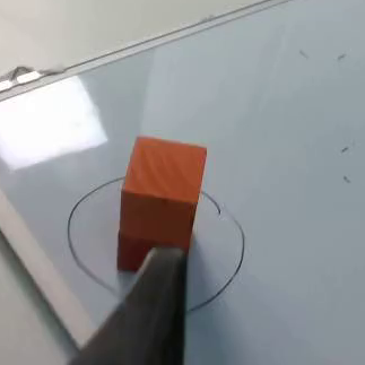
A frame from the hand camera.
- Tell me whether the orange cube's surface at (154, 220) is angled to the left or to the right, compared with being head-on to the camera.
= to the left
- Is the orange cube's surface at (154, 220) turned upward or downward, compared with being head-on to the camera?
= downward
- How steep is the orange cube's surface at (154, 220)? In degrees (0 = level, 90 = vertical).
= 87 deg
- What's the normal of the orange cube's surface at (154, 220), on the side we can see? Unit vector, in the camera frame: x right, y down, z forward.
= x=-0.14, y=0.79, z=-0.60
